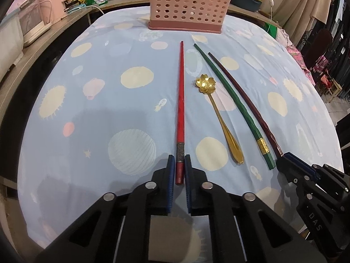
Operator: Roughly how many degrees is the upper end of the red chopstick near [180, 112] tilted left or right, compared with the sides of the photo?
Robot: 1° right
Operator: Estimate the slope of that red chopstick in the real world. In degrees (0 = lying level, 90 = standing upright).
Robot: 1°
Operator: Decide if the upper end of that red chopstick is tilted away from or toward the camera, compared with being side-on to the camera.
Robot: Away from the camera
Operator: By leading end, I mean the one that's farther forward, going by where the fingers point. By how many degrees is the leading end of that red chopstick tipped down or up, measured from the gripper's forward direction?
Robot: 45° up
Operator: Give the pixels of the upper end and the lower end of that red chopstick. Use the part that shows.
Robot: [181, 41] and [179, 184]
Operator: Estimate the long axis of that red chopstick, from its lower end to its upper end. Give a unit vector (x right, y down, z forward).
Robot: (0.03, -0.90, 0.44)
